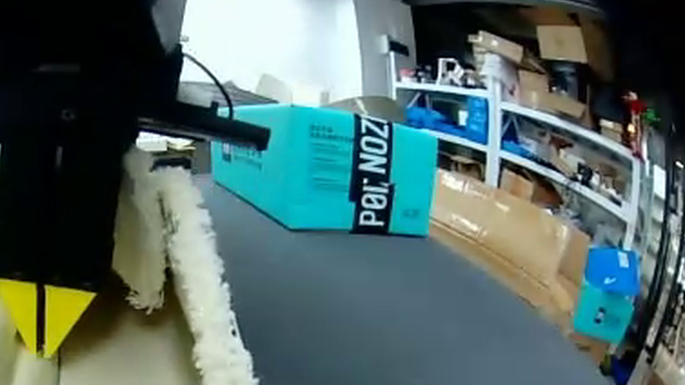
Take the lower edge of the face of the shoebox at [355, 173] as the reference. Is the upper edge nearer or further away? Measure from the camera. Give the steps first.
Normal (right, down, forward): (0.53, 0.21, -0.82)
Result: Nearer
